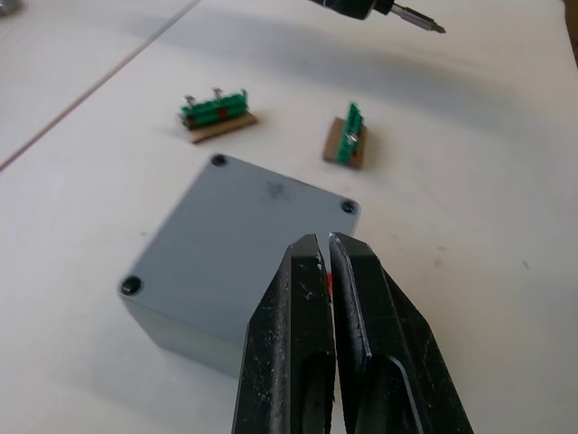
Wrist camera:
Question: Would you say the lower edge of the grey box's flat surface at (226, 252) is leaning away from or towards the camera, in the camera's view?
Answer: Towards the camera.

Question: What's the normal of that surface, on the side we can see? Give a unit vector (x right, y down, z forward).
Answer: (0.11, -0.57, -0.81)

